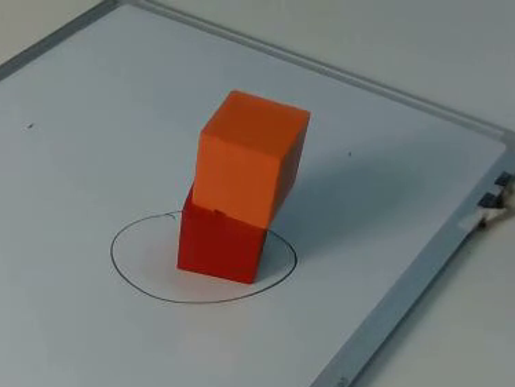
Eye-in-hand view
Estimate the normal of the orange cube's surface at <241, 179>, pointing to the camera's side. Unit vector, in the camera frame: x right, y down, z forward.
x=-0.25, y=0.56, z=-0.79
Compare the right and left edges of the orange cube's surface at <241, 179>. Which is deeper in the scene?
Left.
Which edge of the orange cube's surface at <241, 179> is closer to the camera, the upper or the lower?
Upper.
